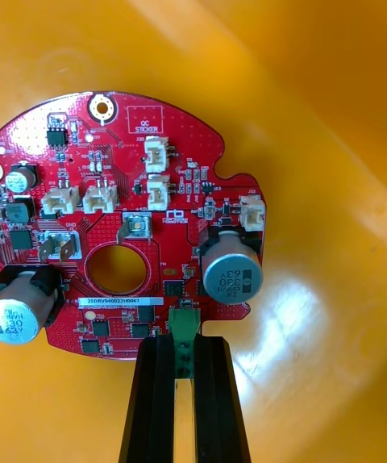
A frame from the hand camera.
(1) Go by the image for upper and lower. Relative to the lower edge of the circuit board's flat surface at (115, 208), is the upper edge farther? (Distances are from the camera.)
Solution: Nope.
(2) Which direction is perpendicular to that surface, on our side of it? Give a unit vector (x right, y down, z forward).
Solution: [0.08, 0.43, -0.90]
